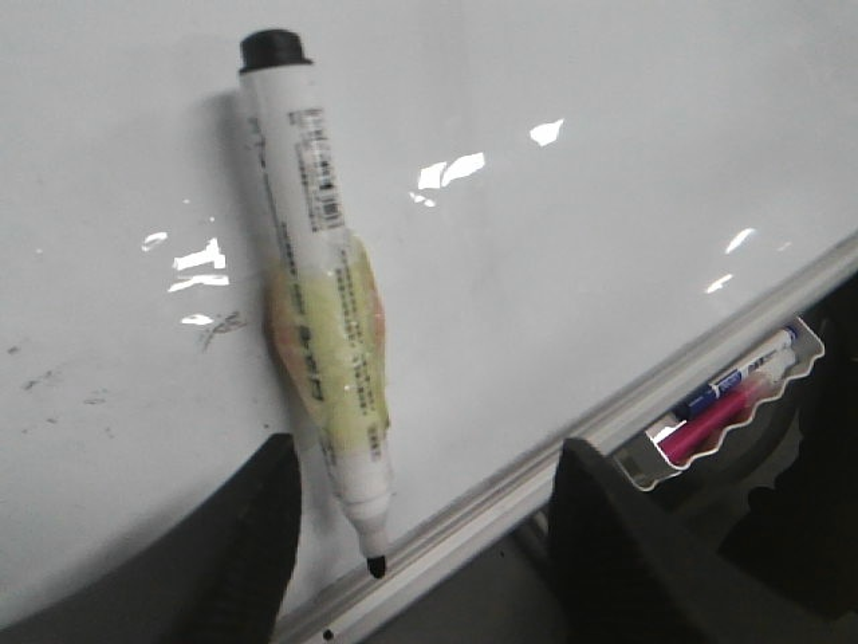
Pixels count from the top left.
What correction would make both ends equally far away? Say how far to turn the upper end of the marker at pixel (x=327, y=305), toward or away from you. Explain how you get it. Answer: Ends: upper (x=269, y=30); lower (x=382, y=576)
Axis, lower to upper (right, down, forward): [-0.16, -0.94, -0.30]
Result: Turn it away from me by 17°
